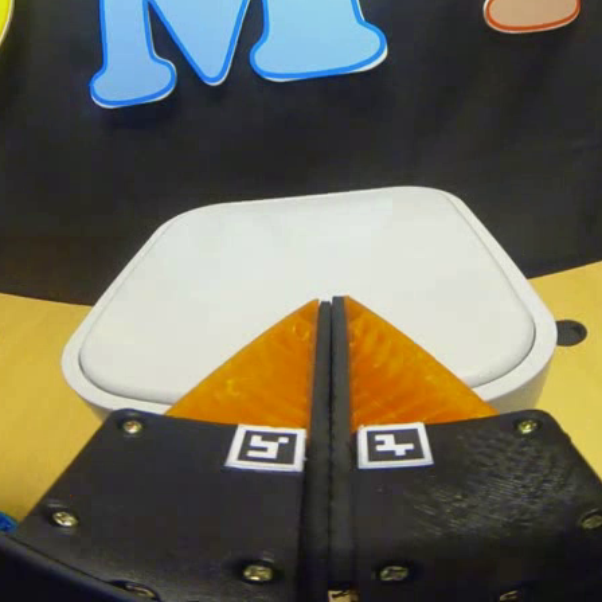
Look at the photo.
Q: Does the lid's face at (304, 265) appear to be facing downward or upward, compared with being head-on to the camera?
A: up
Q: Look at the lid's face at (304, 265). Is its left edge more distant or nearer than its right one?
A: more distant
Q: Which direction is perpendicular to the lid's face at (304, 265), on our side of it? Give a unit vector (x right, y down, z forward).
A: x=-0.10, y=-0.78, z=-0.61
